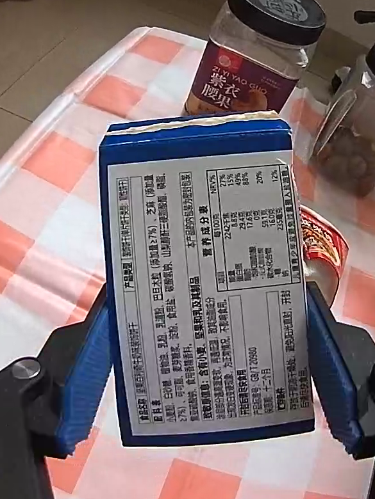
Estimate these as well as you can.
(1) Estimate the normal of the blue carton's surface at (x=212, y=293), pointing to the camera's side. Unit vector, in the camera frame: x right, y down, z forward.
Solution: [-0.05, 0.01, -1.00]
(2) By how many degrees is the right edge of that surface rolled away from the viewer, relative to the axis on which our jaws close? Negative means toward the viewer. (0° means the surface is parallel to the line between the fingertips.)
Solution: 0
